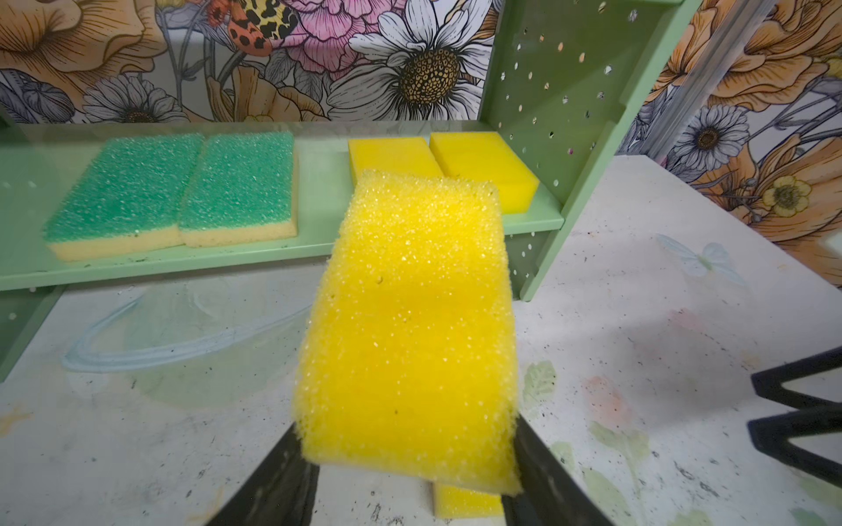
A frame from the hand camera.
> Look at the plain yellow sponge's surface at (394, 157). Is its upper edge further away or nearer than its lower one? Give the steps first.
Normal (right, down, forward): [0.10, -0.68, -0.72]
Result: further away
